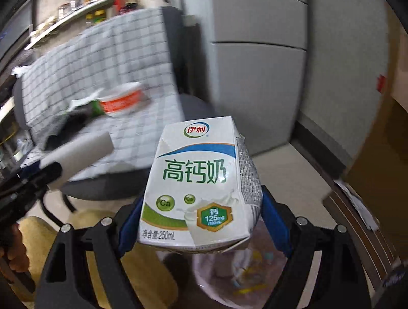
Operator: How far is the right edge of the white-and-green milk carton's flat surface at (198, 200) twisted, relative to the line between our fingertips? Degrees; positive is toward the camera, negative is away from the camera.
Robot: 4
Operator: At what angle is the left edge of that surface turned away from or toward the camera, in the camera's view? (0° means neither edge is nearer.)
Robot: 6° away
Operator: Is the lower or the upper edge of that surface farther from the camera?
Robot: Upper
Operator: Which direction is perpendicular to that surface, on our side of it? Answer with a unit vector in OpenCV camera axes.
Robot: (-0.06, -0.68, -0.73)
